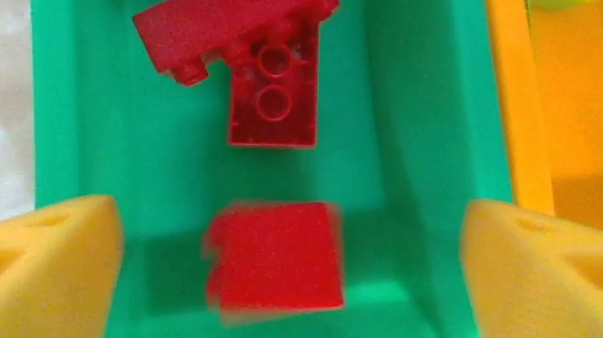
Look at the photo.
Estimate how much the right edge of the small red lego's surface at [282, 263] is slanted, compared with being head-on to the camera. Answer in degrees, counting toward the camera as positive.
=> -7
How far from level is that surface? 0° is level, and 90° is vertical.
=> 16 degrees
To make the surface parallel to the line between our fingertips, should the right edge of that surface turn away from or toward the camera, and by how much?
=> Turn it toward the camera by 8 degrees
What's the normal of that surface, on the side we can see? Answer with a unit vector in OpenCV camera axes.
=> x=0.17, y=-0.18, z=-0.97
